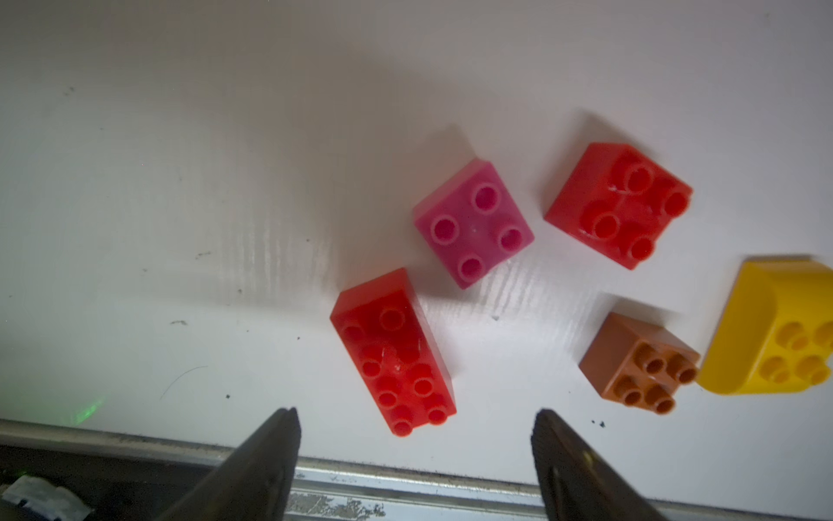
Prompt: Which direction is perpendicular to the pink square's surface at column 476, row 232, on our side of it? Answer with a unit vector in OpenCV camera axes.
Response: x=0.03, y=0.31, z=-0.95

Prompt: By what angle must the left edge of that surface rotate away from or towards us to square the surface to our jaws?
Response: turn it 1° away from us

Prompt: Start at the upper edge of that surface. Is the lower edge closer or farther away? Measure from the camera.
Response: farther away

